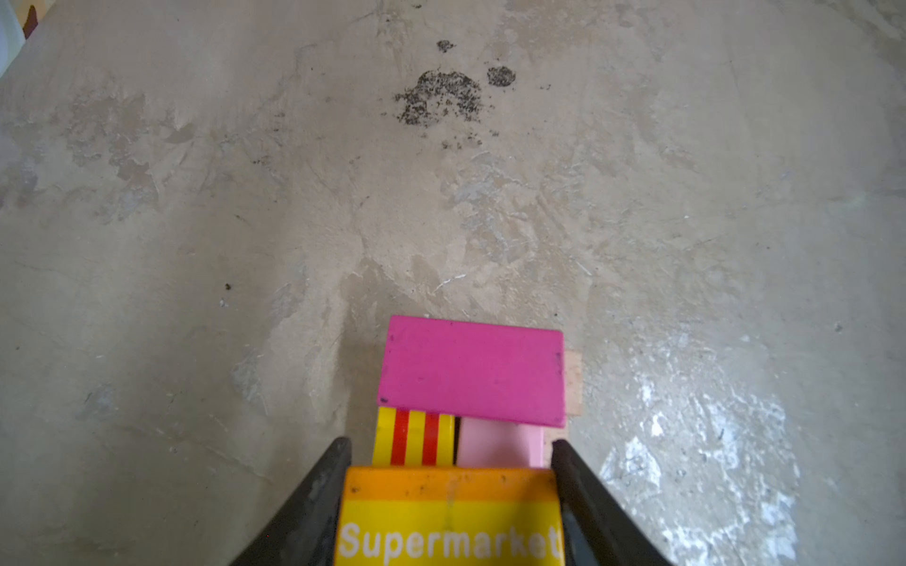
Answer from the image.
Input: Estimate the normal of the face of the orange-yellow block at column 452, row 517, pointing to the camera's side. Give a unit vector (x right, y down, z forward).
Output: (0.04, -0.44, -0.90)
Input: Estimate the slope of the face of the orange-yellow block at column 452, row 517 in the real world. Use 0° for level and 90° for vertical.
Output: 7°
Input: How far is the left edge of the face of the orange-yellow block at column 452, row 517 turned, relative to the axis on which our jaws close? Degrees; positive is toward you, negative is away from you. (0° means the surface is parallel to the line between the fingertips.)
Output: 1
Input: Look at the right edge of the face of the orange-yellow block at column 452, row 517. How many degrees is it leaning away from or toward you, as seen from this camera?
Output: 2° away
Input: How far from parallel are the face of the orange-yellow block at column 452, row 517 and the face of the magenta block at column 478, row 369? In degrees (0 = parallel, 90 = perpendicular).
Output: 8°
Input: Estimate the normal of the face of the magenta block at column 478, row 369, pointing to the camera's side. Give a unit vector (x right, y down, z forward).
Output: (-0.04, -0.34, -0.94)
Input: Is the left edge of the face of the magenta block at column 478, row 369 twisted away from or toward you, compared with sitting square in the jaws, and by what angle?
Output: 3° away
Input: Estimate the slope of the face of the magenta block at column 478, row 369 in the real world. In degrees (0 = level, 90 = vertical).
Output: 1°
